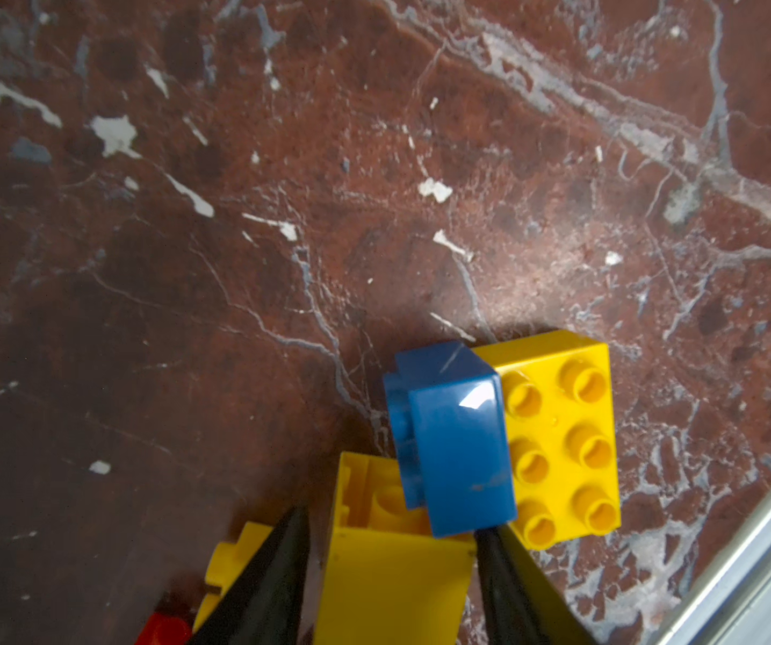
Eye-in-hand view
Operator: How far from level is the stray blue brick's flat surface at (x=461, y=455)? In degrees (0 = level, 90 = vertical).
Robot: 2 degrees
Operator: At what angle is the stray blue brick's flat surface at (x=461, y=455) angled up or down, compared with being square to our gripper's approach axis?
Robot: up by 18 degrees
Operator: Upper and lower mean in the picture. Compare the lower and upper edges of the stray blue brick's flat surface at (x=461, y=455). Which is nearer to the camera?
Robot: upper
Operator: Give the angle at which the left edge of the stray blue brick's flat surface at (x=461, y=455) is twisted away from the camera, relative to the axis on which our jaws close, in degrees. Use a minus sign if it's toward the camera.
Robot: -2
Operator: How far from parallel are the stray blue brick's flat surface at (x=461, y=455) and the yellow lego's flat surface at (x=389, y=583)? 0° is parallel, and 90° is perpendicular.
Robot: 2 degrees
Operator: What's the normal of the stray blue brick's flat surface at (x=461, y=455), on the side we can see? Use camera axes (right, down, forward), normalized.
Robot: x=0.04, y=0.15, z=-0.99
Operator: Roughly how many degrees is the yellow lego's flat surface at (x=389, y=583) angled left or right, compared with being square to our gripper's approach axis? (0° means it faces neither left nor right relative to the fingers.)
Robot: right by 4 degrees
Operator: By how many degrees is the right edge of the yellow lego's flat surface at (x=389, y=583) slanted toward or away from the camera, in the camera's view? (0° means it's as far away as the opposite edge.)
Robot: away by 6 degrees
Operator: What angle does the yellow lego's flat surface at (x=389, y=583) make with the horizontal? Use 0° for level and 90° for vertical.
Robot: 1 degree
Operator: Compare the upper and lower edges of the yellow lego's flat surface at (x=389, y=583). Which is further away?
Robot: lower
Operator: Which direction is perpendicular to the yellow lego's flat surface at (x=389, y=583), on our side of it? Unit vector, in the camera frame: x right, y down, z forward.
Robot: x=0.07, y=0.14, z=-0.99
